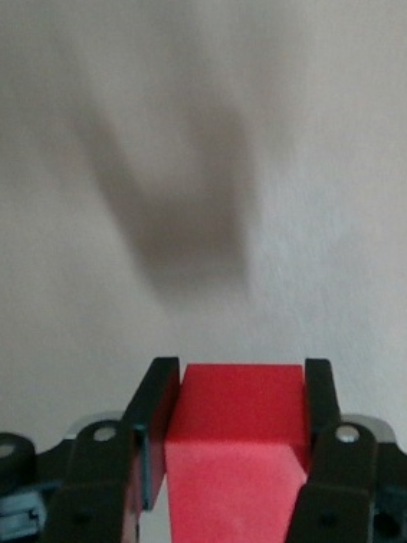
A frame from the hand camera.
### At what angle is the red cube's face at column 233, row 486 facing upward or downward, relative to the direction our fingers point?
8 degrees down

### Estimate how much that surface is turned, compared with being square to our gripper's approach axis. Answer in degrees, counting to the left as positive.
2

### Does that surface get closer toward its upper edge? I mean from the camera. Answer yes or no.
Yes

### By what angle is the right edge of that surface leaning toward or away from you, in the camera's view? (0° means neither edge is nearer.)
7 degrees toward

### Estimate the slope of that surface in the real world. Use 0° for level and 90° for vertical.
9 degrees

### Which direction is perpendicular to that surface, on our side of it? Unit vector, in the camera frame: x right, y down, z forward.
x=-0.15, y=0.34, z=-0.93

